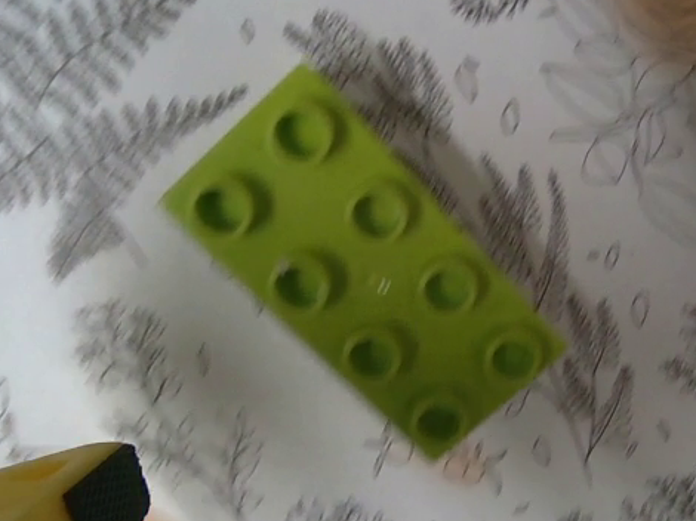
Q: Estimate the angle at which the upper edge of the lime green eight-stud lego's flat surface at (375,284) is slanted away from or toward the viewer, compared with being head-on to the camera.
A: 16 deg toward
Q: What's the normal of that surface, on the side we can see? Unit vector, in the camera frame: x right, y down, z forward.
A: [-0.01, 0.23, -0.97]
